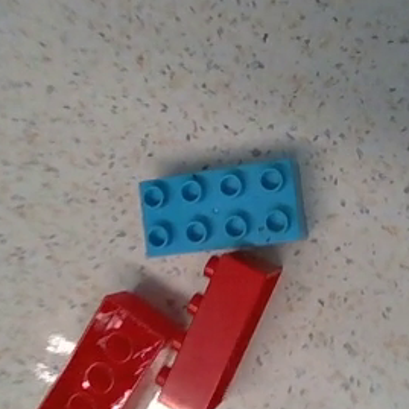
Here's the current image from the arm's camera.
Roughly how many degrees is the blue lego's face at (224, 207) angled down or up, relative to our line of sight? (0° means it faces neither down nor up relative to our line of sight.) 2 deg up
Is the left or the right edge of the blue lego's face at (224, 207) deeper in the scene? the left edge
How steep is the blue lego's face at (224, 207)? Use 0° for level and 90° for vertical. 1 deg
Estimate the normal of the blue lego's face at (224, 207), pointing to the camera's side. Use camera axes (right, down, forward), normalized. [-0.30, -0.03, -0.95]
